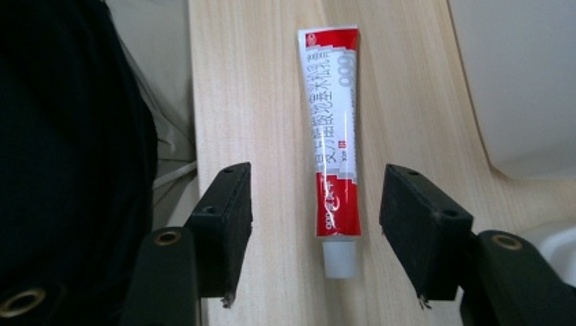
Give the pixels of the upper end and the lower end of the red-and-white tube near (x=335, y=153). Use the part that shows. (x=329, y=26) and (x=339, y=277)
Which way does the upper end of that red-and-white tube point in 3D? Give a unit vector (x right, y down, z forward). [0.01, -0.96, 0.29]
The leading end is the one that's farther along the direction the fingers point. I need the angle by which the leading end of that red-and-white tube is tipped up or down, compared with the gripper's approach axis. Up by 56 degrees
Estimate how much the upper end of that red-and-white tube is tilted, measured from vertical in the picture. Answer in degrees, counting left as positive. 2
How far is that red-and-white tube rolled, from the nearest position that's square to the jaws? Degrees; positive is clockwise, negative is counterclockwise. 0
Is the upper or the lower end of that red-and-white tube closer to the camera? Lower
